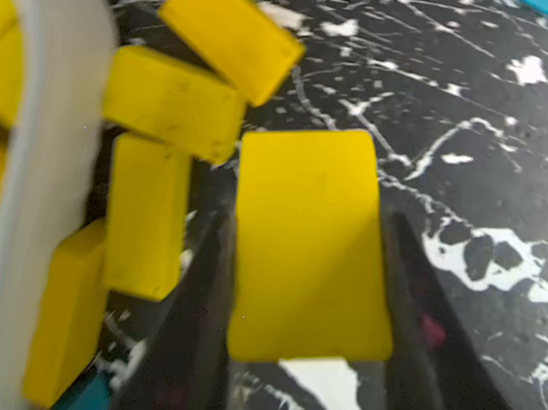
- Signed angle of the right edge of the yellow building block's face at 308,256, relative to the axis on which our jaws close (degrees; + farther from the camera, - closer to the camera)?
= -4
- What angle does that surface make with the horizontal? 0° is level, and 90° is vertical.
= 22°
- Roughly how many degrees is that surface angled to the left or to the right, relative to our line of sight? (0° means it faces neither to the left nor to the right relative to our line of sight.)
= left by 5°
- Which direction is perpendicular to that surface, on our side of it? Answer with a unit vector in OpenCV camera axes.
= x=-0.15, y=0.01, z=-0.99
